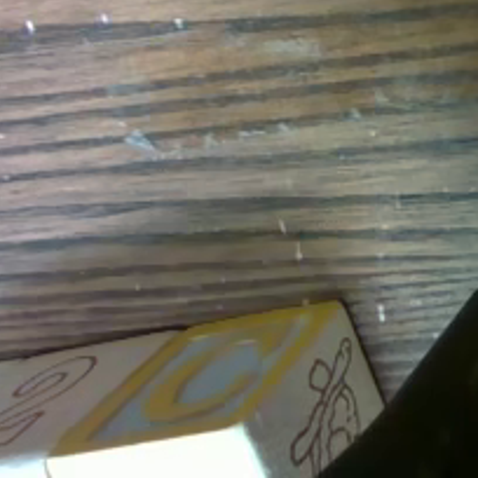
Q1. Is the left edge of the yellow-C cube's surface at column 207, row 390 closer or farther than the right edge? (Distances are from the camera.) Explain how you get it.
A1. Normal (right, down, forward): (-0.38, -0.87, -0.31)
Result: farther

